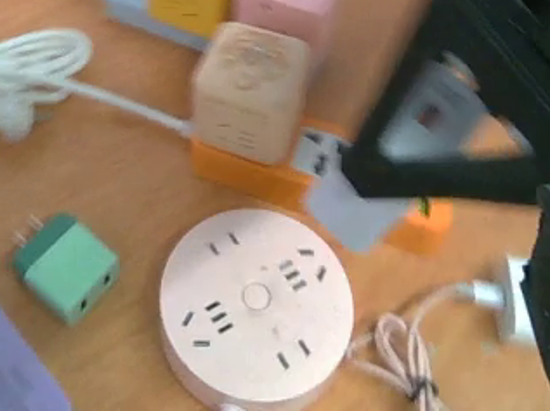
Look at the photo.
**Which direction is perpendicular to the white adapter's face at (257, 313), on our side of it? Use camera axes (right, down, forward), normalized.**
[0.11, -0.51, -0.85]

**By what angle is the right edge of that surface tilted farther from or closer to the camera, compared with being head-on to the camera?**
Farther from the camera by 6 degrees

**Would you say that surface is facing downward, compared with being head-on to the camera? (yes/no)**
No

